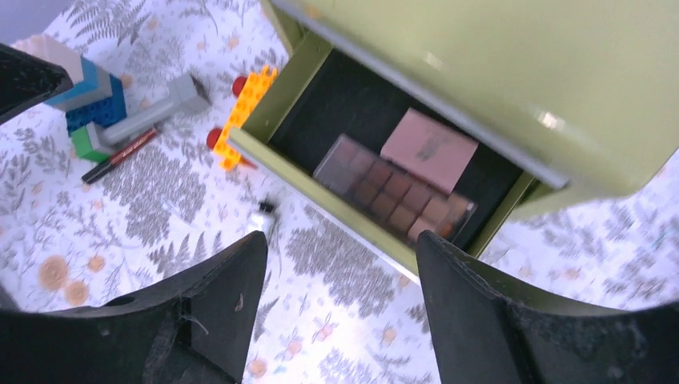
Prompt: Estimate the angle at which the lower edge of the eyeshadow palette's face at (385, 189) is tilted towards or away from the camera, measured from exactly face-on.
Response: towards the camera by 12°

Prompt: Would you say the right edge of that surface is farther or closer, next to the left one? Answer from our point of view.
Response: closer

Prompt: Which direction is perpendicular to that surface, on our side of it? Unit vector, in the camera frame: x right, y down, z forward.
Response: [-0.30, -0.20, -0.93]

